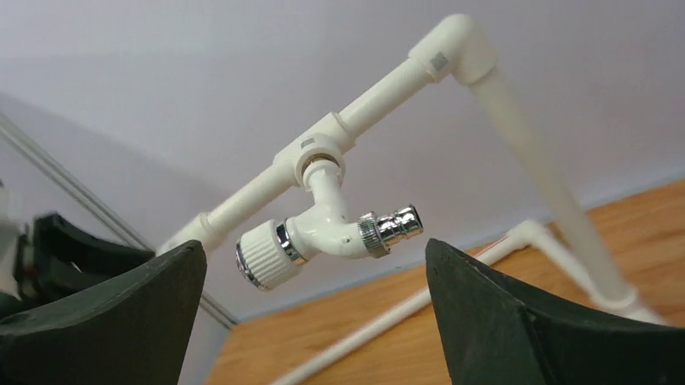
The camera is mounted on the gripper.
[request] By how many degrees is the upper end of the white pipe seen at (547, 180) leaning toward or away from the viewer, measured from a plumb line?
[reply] 4° toward
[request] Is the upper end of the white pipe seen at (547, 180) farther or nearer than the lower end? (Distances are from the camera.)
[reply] nearer
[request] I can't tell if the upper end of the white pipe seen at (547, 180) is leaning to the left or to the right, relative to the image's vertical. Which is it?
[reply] left
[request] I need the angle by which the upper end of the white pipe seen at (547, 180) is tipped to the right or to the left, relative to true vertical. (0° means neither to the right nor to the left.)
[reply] 2° left
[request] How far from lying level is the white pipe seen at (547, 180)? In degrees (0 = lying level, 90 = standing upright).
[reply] 86°
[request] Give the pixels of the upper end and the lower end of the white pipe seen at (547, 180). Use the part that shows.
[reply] (481, 77) and (623, 300)
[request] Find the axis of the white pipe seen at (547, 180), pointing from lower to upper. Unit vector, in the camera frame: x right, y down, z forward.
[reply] [-0.64, -0.66, -0.39]
